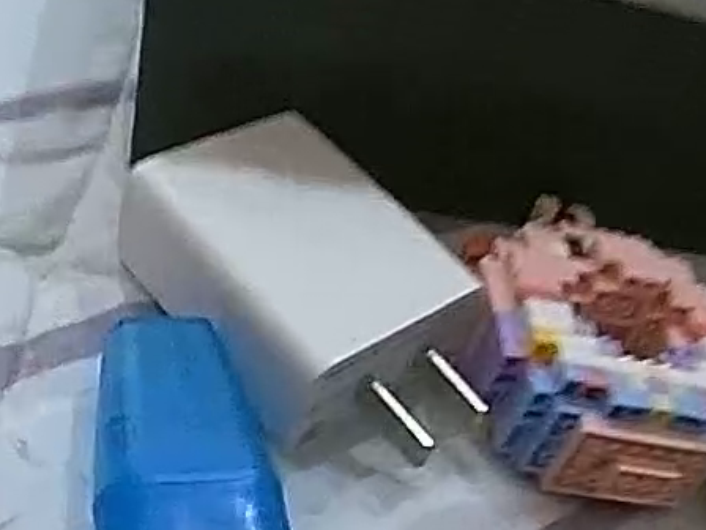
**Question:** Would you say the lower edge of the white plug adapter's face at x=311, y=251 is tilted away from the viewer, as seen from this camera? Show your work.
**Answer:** Normal (right, down, forward): [0.25, -0.69, -0.68]
Result: Nope.

